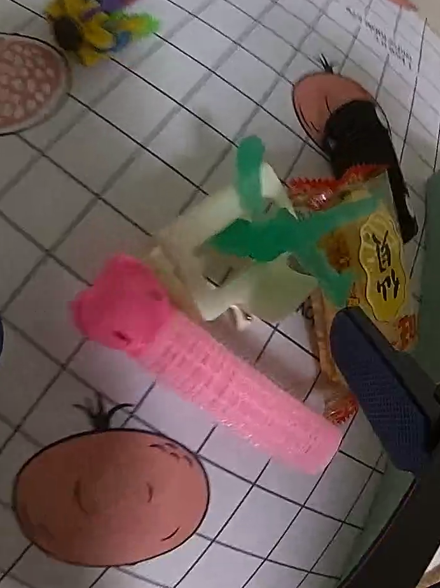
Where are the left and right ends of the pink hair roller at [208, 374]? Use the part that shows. [93, 278] and [329, 460]
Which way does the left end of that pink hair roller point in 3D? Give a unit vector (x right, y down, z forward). [-0.72, -0.63, -0.28]
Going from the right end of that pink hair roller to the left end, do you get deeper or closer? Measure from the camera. closer
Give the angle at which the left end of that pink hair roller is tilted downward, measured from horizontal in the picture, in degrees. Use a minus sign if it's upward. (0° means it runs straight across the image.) -38
